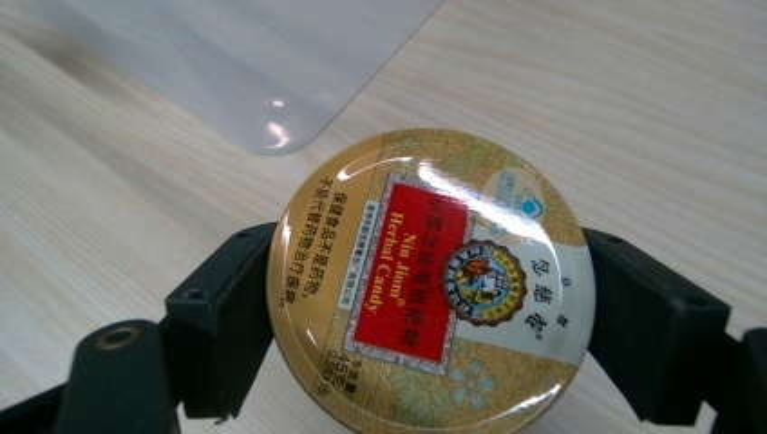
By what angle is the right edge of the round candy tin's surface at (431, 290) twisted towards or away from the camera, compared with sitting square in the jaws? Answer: 0°
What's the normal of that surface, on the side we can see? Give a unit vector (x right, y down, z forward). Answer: [0.01, -0.30, -0.95]
